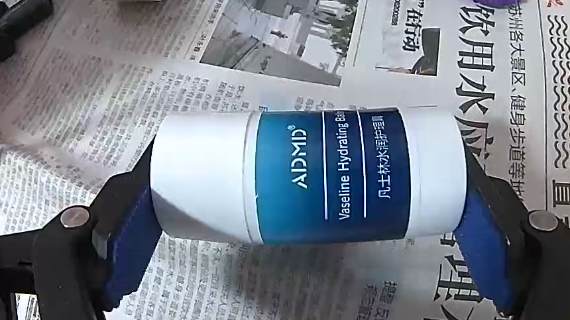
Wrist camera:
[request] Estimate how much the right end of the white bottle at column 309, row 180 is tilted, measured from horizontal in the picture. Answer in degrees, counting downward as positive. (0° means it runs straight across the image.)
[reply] -2
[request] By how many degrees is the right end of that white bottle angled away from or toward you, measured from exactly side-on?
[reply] 4° toward.
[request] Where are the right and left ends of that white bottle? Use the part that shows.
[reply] column 467, row 165 and column 150, row 178
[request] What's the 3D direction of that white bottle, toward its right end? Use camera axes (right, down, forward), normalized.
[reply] x=0.99, y=-0.03, z=-0.12
